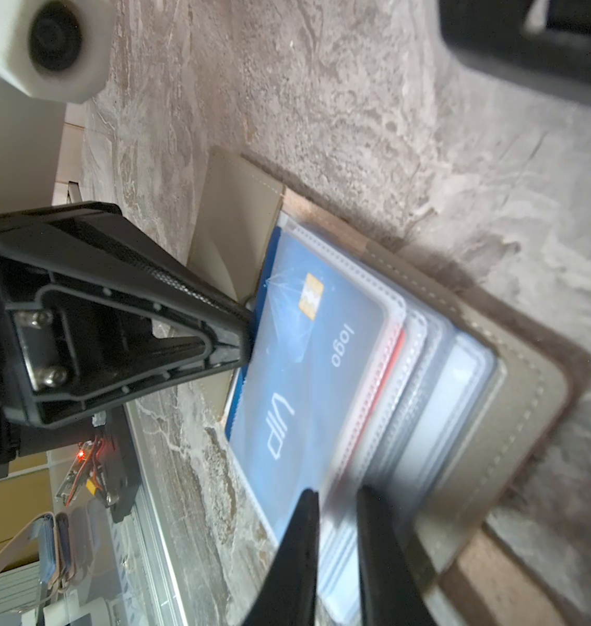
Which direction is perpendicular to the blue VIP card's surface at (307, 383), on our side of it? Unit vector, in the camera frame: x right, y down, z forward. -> (-0.80, 0.01, -0.60)
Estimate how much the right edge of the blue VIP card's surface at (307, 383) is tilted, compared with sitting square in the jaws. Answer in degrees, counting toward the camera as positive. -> 46
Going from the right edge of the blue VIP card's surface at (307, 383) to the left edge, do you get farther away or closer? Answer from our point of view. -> farther away
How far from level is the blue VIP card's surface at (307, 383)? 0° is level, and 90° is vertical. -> 1°
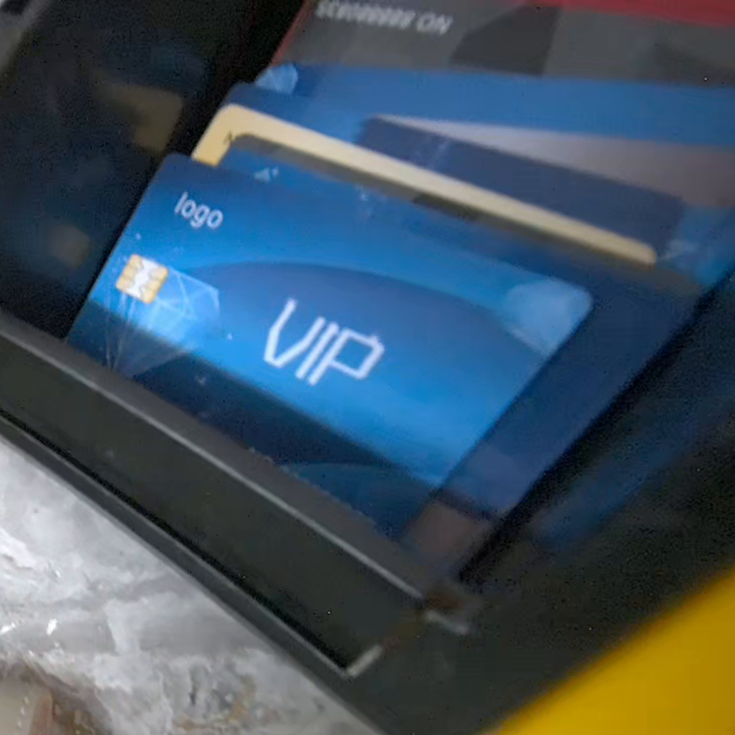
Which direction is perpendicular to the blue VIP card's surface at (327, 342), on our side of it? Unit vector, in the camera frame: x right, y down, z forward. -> (-0.04, -0.21, -0.98)
